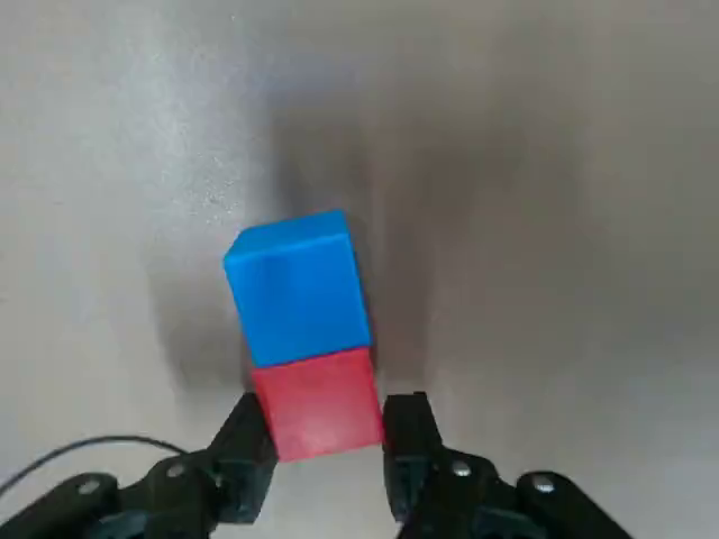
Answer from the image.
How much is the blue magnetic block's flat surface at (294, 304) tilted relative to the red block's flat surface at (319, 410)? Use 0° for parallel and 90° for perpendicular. 1°
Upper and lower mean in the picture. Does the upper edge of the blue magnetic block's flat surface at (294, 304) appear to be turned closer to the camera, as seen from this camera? Yes
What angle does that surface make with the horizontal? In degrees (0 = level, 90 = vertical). 2°
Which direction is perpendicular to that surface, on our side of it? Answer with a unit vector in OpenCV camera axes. (0.06, 0.27, -0.96)
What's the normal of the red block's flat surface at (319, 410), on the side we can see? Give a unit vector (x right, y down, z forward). (0.05, 0.27, -0.96)
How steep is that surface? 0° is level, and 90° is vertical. 2°
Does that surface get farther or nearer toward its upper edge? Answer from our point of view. Nearer
